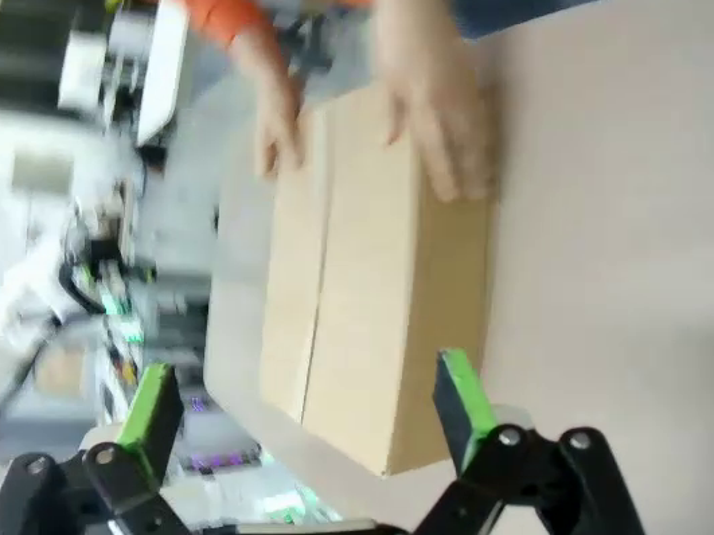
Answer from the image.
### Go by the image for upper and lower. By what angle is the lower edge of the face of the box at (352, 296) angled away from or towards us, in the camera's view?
Towards by 3 degrees.

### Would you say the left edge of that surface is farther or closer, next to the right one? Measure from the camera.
Farther.

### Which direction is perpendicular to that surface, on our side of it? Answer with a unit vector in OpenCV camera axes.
(-0.79, -0.07, -0.61)

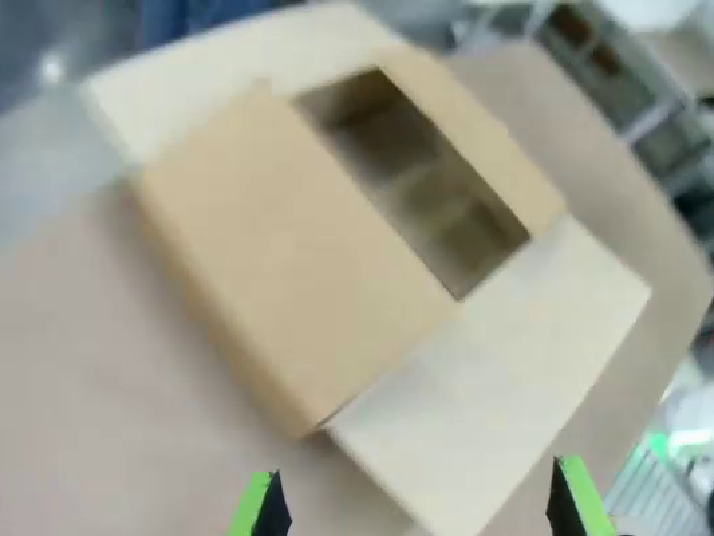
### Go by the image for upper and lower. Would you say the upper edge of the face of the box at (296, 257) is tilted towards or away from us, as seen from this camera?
Away.

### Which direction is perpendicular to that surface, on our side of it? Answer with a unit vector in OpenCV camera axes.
(-0.02, -0.23, -0.97)

